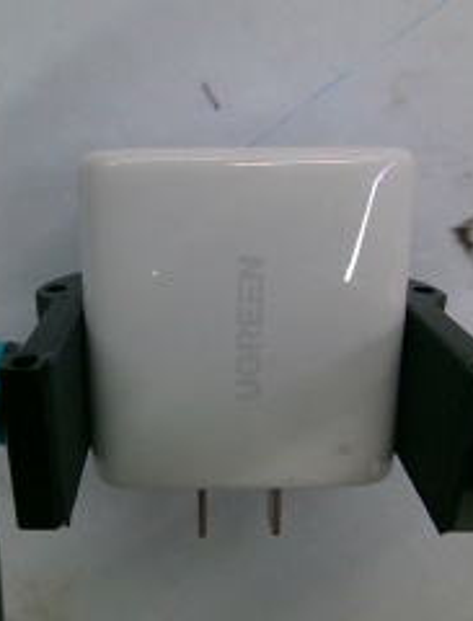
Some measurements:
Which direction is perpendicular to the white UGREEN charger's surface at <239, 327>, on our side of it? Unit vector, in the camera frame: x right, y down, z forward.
x=0.07, y=0.21, z=-0.98
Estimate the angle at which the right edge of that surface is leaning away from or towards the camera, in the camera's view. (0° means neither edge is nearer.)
Away by 5°
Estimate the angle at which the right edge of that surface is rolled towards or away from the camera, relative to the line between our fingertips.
Towards by 1°
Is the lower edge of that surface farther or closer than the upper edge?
Farther
